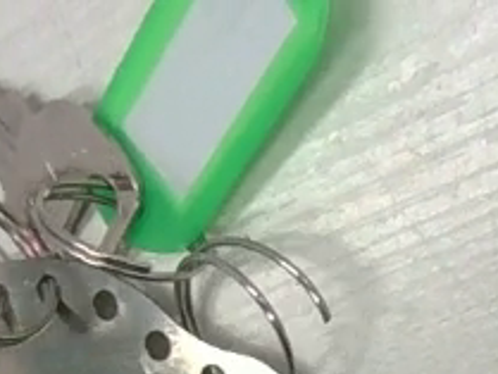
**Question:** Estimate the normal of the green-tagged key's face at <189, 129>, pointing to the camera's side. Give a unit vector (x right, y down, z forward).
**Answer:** x=-0.48, y=0.03, z=-0.88

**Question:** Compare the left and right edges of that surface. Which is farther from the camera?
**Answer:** the left edge

